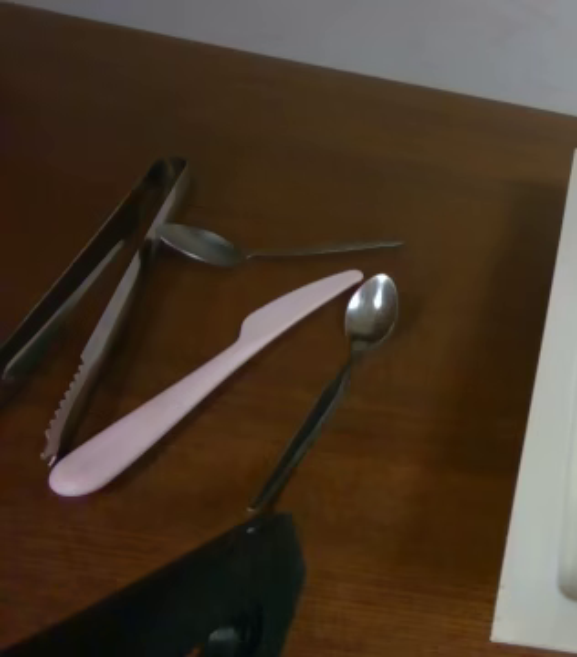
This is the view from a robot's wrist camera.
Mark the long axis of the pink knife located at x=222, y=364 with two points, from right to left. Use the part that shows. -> x=350, y=260 and x=61, y=494
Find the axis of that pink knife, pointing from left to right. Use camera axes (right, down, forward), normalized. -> x=0.62, y=-0.58, z=0.54
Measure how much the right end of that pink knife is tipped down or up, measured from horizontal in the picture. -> Up by 39°
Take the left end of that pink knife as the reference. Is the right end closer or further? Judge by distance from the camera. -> Further
